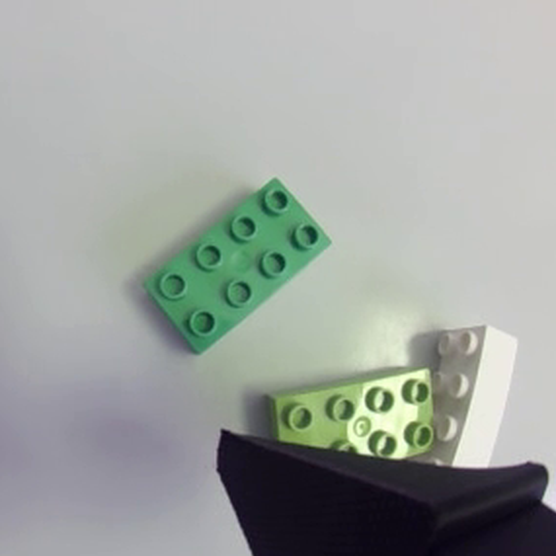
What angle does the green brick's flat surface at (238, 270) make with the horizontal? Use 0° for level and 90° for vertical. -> 1 degree
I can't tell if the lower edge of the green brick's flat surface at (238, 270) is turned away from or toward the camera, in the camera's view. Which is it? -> toward
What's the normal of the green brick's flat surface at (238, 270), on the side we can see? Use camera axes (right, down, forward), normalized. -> (0.20, -0.19, -0.96)
